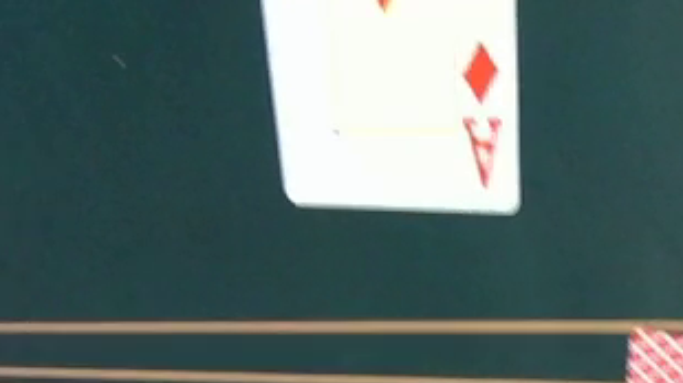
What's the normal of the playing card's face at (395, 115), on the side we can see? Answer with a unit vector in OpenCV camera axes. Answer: [-0.67, 0.02, -0.74]
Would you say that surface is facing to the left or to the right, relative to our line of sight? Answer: To the left.
